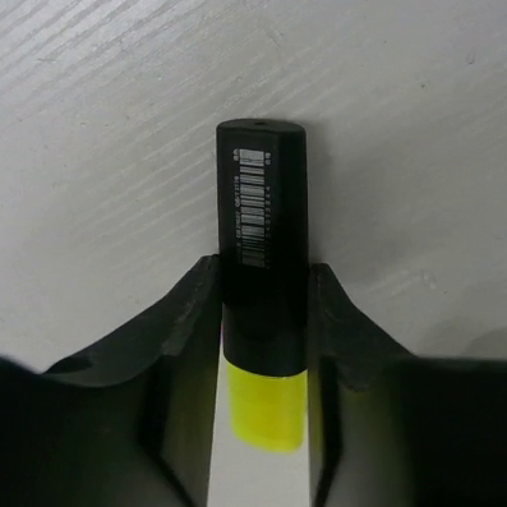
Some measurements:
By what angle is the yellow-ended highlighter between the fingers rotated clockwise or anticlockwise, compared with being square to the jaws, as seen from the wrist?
0 deg

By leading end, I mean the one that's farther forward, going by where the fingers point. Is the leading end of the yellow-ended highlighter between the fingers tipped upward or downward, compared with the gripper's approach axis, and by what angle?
63 deg up

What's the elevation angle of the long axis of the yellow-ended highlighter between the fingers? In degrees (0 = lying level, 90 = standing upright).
2 deg

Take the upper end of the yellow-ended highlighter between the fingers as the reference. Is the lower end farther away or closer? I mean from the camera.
farther away

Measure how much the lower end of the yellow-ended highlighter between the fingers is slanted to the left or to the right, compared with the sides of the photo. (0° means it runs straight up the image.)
1 deg right

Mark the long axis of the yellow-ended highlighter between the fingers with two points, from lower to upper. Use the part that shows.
(x=265, y=452) and (x=262, y=119)

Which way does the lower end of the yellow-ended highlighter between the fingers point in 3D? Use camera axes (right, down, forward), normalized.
[0.02, 0.89, 0.46]

